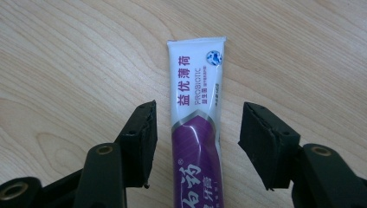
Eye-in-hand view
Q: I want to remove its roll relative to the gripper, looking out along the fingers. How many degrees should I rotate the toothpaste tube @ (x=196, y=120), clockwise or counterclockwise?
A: 0°
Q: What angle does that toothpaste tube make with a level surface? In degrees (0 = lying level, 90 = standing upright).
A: 7°
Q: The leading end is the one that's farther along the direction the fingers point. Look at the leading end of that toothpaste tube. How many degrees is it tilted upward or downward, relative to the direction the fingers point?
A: Up by 52°
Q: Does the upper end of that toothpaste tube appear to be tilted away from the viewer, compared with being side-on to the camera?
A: Yep
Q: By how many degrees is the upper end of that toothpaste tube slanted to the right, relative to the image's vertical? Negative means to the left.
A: -2
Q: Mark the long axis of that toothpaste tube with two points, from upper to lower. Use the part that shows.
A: (x=193, y=38) and (x=198, y=207)
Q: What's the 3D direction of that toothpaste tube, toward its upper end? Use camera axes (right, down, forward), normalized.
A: x=0.00, y=-0.94, z=0.34
